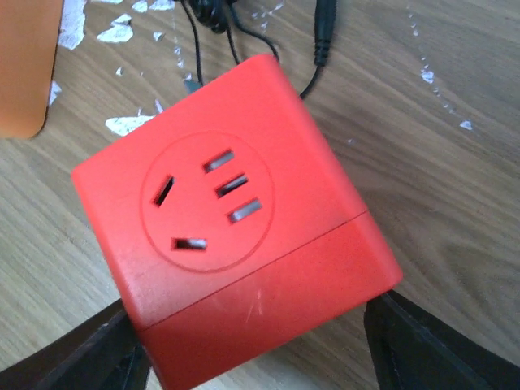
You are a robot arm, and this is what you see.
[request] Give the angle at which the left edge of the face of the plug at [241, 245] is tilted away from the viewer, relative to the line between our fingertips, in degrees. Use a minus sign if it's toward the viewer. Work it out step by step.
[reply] Normal (right, down, forward): [-0.20, -0.07, -0.98]
Line between the fingertips: [1.00, -0.01, -0.01]
Result: 11
